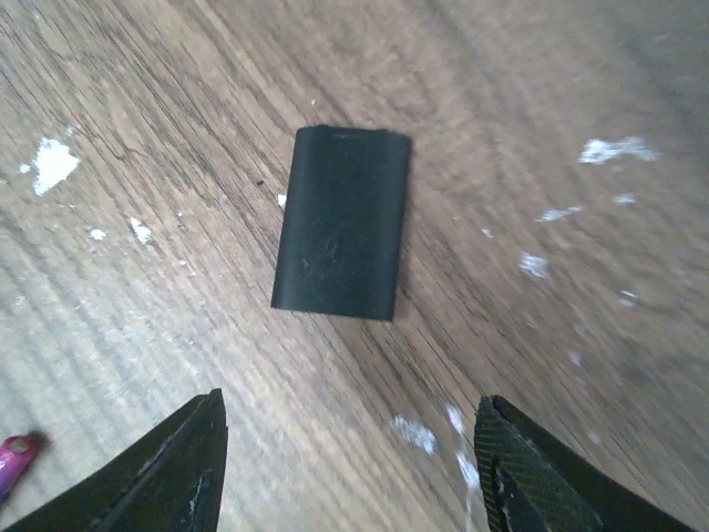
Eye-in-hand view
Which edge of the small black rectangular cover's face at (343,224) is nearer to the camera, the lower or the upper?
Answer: lower
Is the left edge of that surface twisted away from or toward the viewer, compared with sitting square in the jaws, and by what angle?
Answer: away by 3°
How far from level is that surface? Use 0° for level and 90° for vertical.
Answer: 6°
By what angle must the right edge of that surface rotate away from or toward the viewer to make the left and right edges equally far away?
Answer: turn it away from the viewer by 5°
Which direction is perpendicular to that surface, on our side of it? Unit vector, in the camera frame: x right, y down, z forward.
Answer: [-0.06, -0.17, -0.98]
